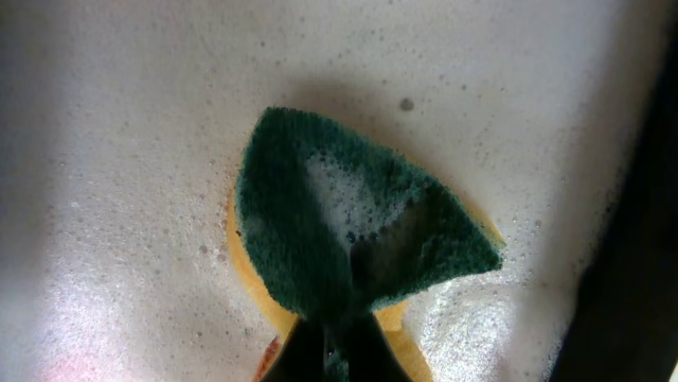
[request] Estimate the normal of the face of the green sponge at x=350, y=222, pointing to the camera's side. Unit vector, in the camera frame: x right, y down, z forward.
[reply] [0.12, -0.06, -0.99]
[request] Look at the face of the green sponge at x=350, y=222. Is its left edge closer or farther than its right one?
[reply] Closer.
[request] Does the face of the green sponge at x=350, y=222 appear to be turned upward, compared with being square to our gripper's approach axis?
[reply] Yes.
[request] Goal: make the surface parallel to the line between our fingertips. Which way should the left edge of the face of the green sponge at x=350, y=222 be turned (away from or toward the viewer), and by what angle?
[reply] Turn it away from the viewer by 7 degrees.
